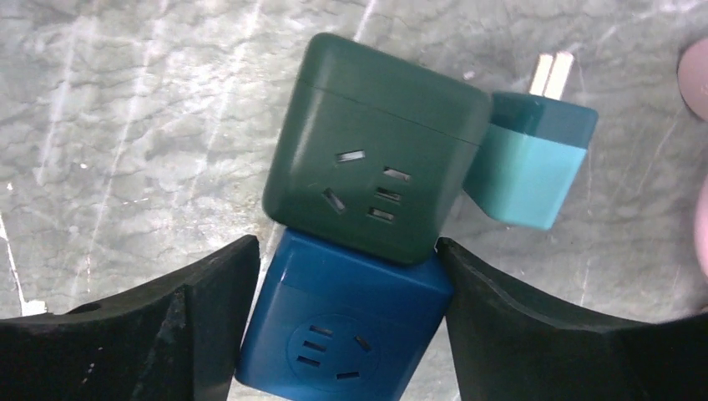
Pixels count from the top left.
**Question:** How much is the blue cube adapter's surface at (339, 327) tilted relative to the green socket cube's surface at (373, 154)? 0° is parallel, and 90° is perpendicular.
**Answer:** 2°

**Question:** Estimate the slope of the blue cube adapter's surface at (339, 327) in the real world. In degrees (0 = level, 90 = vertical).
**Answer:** 2°

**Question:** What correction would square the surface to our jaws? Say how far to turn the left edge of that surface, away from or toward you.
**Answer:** turn it away from me by 2°

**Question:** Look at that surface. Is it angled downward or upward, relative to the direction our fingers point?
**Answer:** up

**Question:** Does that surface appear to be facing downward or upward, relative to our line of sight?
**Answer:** down

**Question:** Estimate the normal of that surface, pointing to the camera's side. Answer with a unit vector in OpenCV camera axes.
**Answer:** (0.01, 0.26, -0.97)

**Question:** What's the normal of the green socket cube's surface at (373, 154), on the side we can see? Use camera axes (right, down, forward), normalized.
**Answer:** (0.03, 0.25, -0.97)

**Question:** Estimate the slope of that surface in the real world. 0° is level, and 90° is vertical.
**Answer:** 4°

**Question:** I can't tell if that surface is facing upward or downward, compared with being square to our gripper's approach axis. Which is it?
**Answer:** up

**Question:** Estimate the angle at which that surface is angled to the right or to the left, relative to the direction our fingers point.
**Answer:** right by 4°

